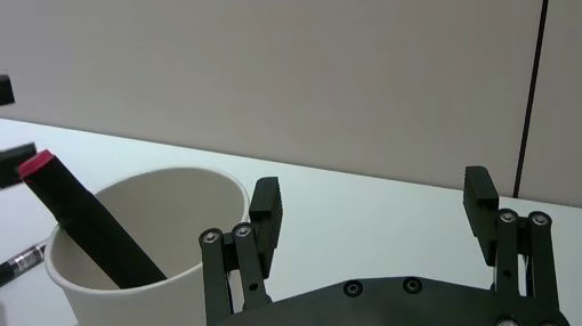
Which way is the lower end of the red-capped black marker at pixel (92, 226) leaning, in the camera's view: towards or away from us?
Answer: Away
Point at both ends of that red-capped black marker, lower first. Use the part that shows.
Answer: (150, 293) and (32, 157)
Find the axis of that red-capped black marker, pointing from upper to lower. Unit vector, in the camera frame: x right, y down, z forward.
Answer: (0.52, 0.76, 0.39)
